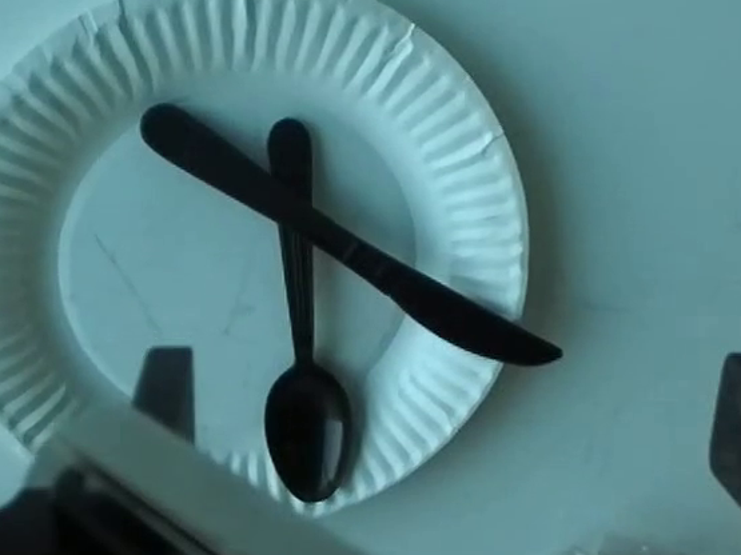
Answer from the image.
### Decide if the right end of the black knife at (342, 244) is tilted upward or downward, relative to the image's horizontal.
Downward.

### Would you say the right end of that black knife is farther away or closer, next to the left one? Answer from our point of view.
Farther away.

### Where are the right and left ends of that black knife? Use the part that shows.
(546, 378) and (143, 114)

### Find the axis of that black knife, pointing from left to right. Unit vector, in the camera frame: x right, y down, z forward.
(0.81, 0.53, 0.27)

